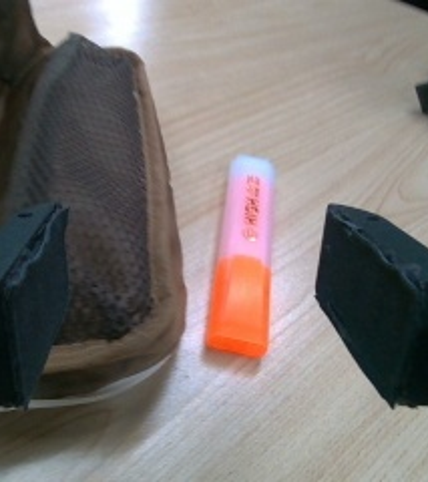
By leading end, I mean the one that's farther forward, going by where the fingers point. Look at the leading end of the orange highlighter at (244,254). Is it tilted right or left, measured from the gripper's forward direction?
Right
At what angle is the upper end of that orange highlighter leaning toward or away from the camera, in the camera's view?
Away from the camera by 44°
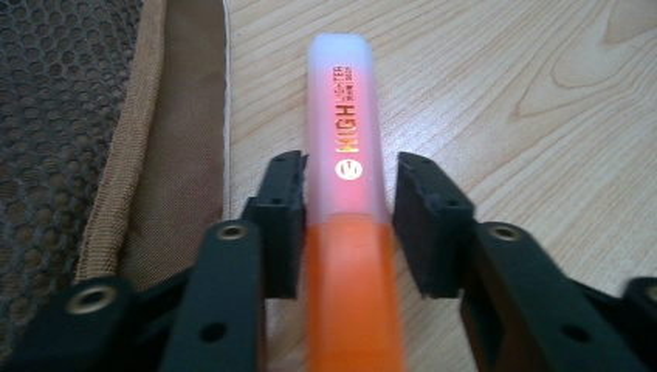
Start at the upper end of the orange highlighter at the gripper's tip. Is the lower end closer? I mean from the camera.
Yep
